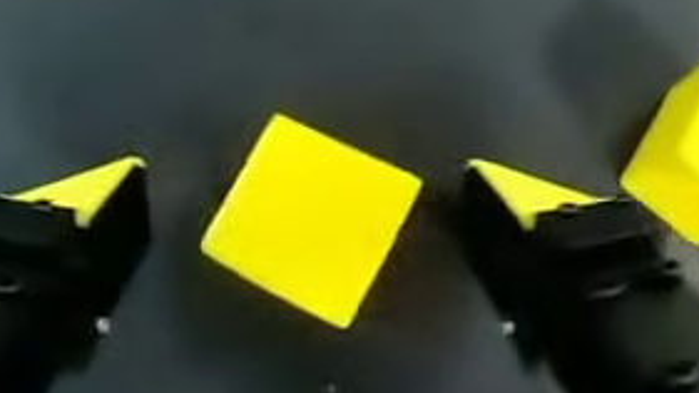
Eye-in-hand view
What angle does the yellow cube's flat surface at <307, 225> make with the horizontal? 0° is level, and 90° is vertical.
3°
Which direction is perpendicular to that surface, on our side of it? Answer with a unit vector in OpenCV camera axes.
(0.01, -0.09, -1.00)
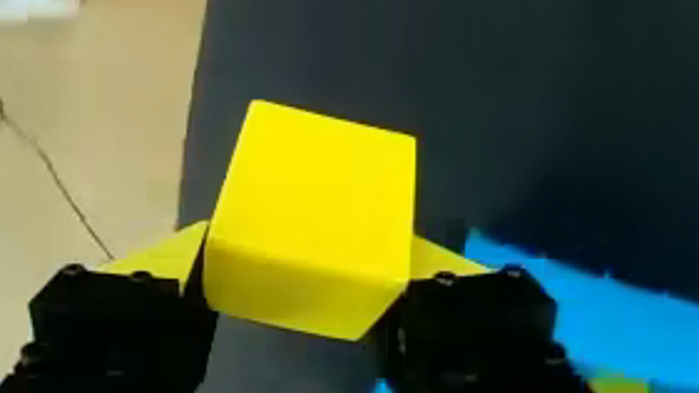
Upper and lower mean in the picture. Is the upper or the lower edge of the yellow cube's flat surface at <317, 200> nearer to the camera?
lower
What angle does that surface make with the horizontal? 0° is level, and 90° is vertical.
68°
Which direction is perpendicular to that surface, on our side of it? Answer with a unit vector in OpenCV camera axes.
(0.18, -0.62, -0.76)
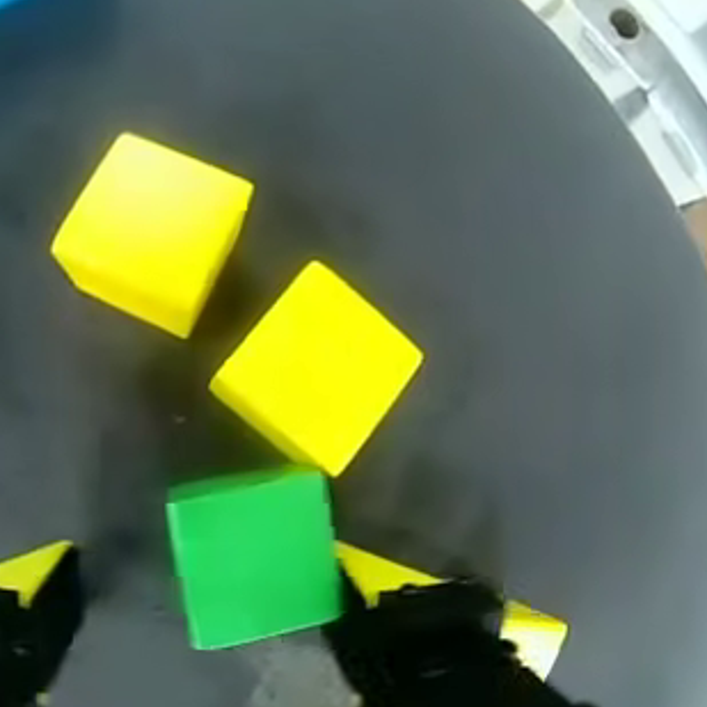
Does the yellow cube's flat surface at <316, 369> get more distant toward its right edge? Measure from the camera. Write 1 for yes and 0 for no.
1
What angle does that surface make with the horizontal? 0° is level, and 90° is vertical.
3°
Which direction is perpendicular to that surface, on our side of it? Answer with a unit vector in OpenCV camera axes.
(0.28, -0.11, -0.95)
